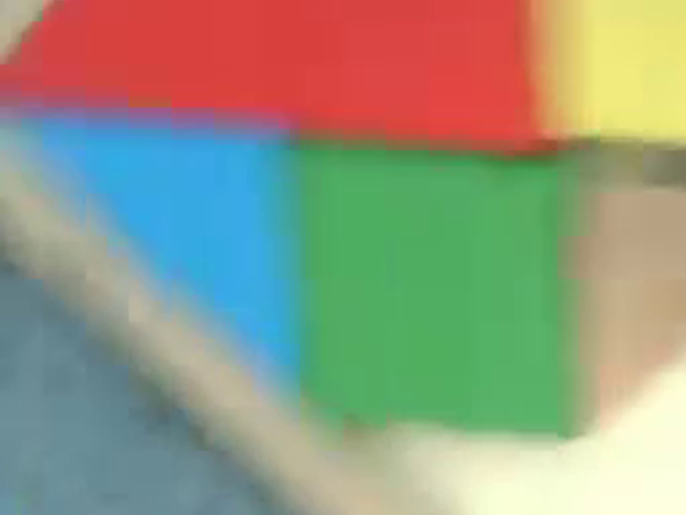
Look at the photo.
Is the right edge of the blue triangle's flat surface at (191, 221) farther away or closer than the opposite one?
Closer.
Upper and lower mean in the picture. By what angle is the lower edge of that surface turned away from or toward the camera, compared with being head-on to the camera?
Away by 6 deg.
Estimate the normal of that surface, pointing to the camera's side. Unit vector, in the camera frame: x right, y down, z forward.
[-0.40, 0.10, -0.91]
